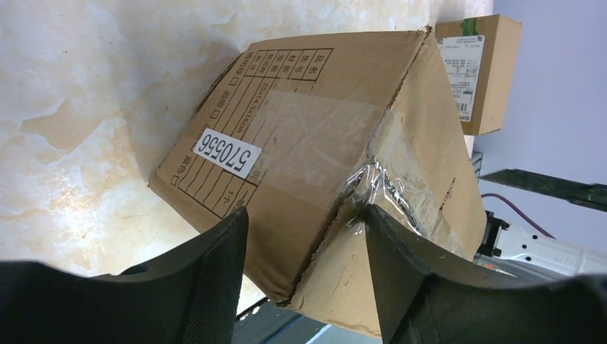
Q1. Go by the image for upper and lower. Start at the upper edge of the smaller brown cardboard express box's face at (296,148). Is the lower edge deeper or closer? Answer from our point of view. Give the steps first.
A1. Normal (right, down, forward): (-0.55, -0.42, -0.72)
Result: Closer.

